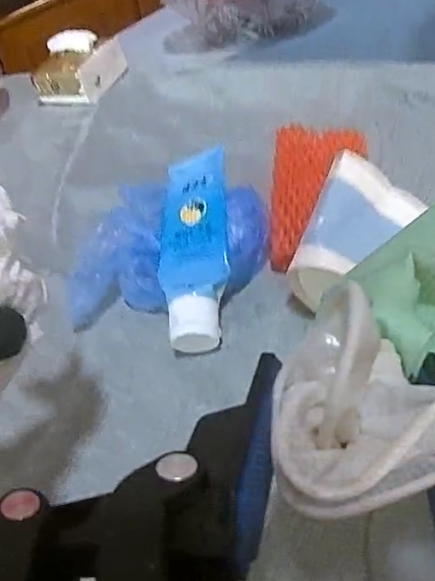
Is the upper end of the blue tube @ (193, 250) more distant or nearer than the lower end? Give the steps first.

Ends: upper (195, 145); lower (195, 354)
Axis, lower to upper (right, down, forward): (-0.03, -0.85, 0.53)
Result: More distant.

